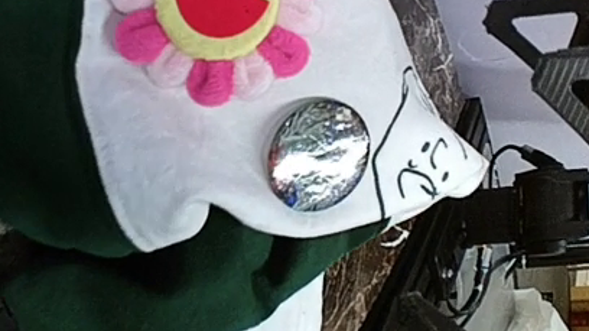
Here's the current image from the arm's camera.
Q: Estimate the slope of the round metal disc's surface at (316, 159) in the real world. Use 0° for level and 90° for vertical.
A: 26 degrees
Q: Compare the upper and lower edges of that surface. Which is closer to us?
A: The upper edge
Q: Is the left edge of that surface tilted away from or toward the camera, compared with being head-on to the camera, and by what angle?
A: Toward the camera by 38 degrees
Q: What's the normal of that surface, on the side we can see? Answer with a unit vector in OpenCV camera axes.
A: x=0.56, y=0.24, z=-0.80
